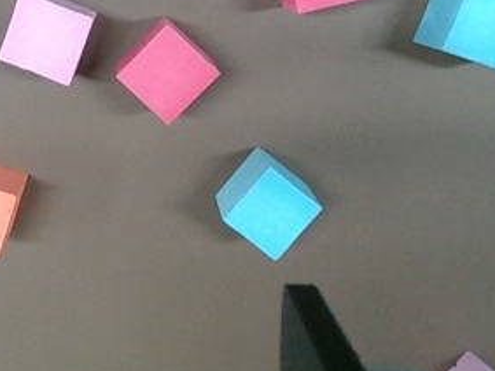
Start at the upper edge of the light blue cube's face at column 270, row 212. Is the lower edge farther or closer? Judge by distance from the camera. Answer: Farther.
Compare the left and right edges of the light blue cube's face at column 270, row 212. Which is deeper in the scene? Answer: Right.
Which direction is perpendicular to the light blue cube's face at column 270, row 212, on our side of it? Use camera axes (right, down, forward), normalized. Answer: (0.15, 0.33, -0.93)
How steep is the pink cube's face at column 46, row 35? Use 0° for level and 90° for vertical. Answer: 0 deg.
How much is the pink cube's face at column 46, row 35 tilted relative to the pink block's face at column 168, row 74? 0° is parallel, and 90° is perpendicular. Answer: 0 deg.
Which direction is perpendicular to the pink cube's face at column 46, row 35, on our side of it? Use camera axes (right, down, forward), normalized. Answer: (0.15, 0.33, -0.93)
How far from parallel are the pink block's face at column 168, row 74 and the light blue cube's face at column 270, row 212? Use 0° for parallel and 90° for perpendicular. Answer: 0 deg.
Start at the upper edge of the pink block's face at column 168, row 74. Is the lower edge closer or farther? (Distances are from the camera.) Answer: Farther.
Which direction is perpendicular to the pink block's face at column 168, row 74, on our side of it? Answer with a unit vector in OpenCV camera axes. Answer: (0.15, 0.33, -0.93)
